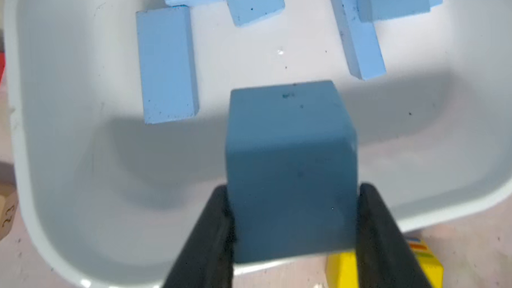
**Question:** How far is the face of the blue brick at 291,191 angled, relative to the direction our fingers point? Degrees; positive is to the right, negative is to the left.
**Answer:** 4

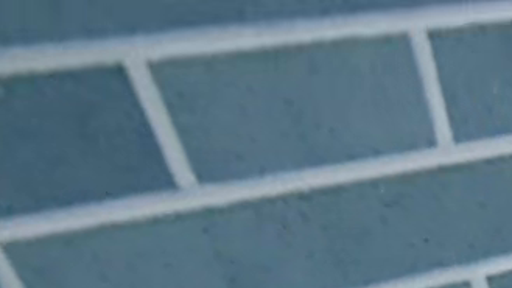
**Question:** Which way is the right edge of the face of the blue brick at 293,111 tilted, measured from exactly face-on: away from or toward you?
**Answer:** Away.

